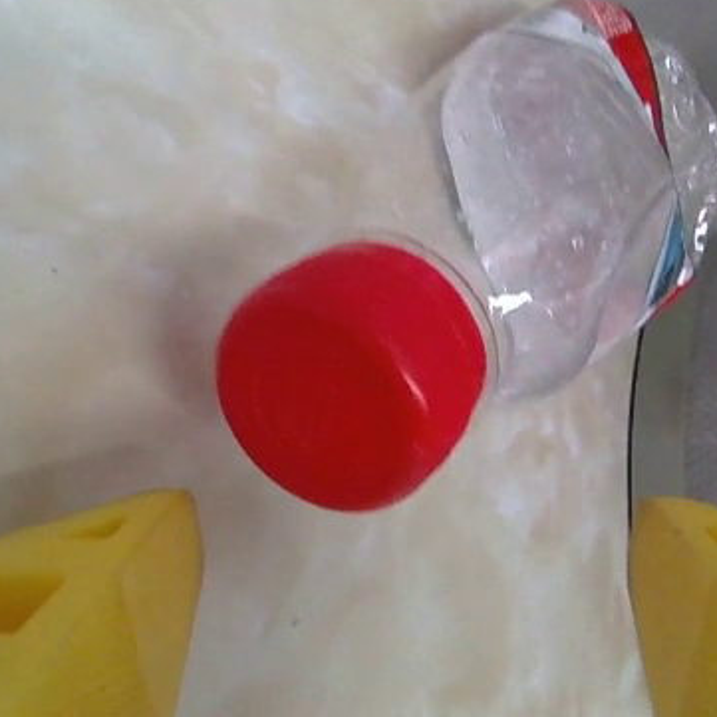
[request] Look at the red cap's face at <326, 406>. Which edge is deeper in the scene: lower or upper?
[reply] lower
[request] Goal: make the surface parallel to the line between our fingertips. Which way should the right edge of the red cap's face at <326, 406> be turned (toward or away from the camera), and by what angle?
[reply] turn it 21° away from the camera
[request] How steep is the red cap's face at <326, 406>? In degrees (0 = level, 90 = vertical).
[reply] 79°
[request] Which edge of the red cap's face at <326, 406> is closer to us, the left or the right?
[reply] right
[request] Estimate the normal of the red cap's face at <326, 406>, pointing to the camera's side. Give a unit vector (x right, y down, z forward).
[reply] (-0.41, 0.41, -0.81)
